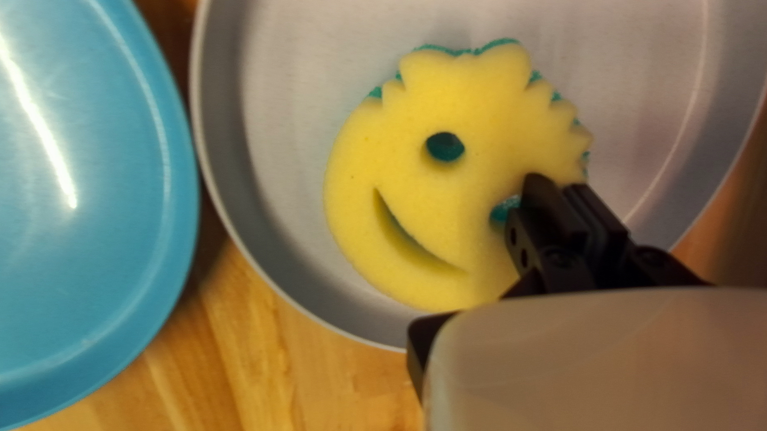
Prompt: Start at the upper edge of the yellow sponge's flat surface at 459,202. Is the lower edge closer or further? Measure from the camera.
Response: further

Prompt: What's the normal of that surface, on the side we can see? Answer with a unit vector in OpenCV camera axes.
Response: (-0.10, 0.35, -0.93)

